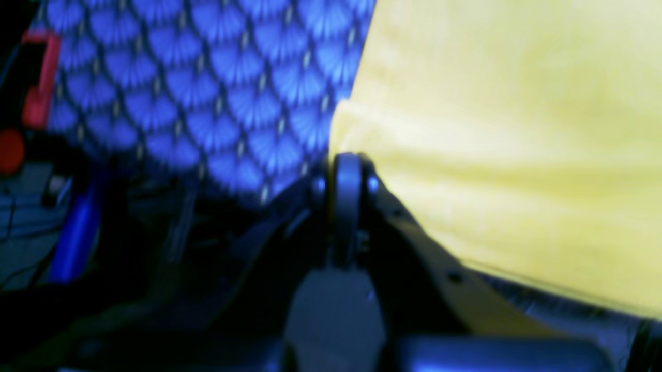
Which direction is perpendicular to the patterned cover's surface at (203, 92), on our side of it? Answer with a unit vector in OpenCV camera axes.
[-0.05, -0.01, -1.00]
